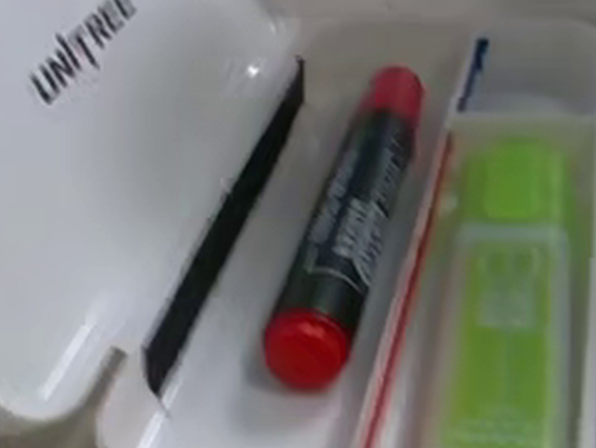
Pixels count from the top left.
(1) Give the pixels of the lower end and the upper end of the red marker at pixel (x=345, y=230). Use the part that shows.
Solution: (x=291, y=386) and (x=402, y=67)
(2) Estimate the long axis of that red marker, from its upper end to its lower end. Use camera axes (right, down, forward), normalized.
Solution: [-0.23, 0.56, -0.80]
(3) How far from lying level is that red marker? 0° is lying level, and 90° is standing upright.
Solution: 1 deg
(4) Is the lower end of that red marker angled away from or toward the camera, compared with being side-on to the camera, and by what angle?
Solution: 55 deg toward
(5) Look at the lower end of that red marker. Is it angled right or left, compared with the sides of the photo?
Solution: left
